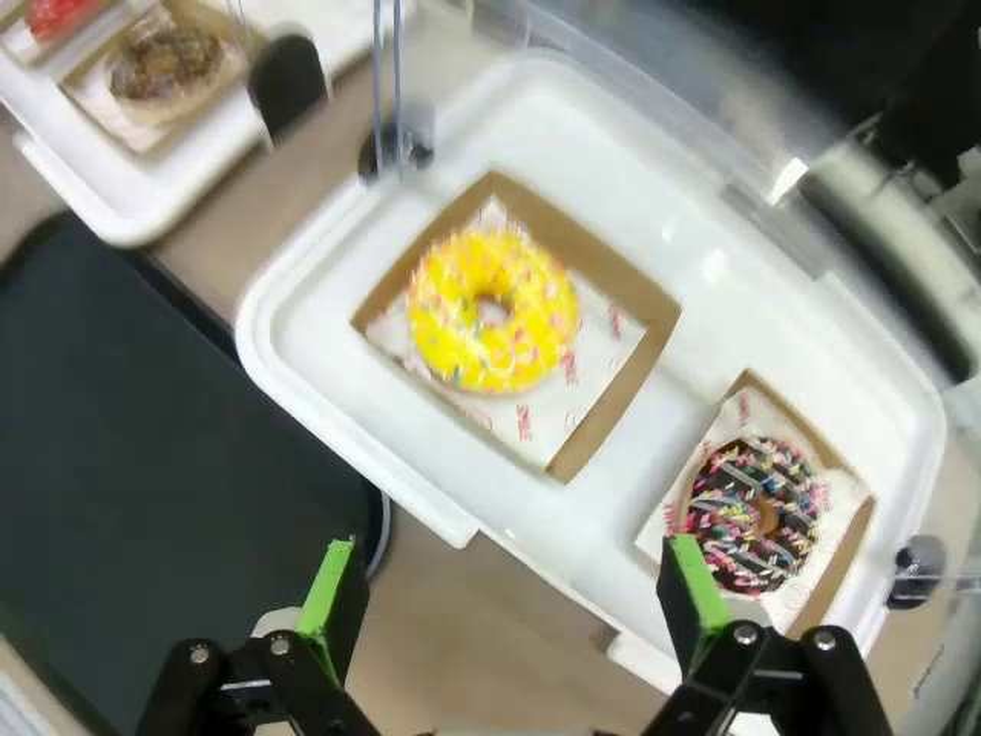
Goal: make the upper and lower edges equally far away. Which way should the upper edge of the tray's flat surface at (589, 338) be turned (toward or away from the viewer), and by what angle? Turn it 19 deg toward the viewer
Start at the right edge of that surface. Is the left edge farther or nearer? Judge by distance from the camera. Nearer
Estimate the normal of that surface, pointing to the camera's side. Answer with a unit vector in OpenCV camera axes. [0.15, -0.26, -0.95]
